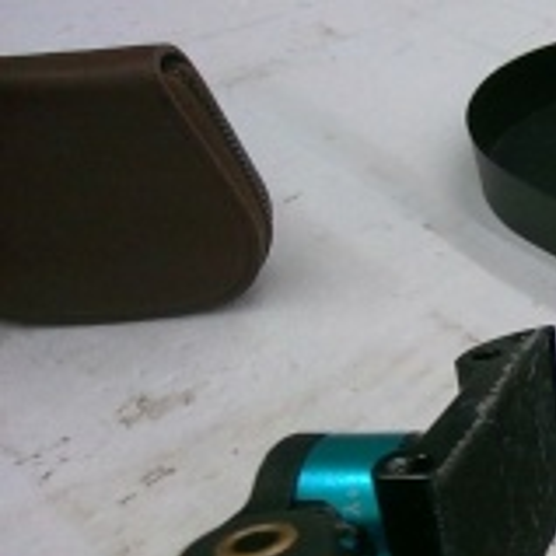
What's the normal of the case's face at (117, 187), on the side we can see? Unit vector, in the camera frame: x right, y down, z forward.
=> [-0.16, 0.49, -0.86]
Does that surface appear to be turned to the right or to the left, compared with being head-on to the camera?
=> to the left
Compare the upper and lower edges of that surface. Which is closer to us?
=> the upper edge
